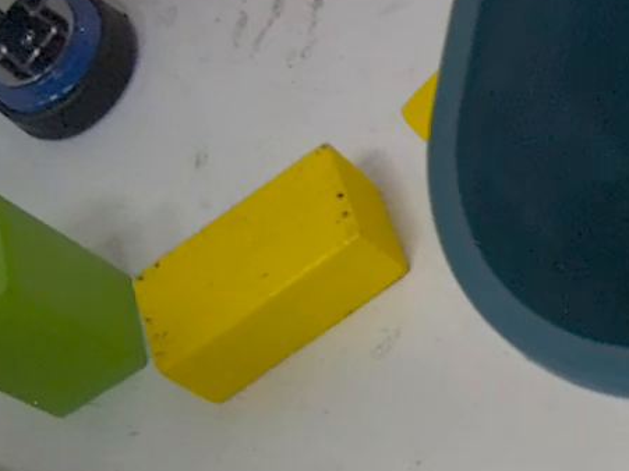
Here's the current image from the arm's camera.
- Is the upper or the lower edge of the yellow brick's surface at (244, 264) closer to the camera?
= the lower edge
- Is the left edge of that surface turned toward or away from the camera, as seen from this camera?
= away from the camera
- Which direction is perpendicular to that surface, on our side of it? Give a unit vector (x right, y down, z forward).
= (-0.65, -0.50, -0.57)
